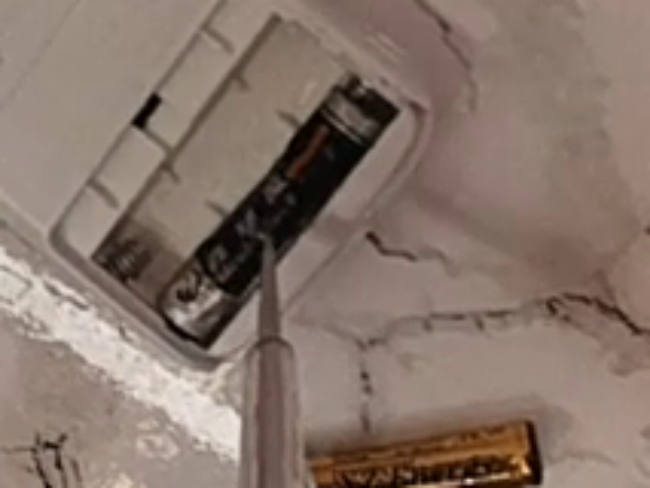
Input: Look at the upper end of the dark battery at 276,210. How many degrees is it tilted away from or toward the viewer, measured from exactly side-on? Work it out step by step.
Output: Ends: upper 379,91; lower 173,329
Axis, lower to upper (right, down, forward): x=0.65, y=-0.73, z=-0.21
Result: Toward the viewer by 13 degrees.
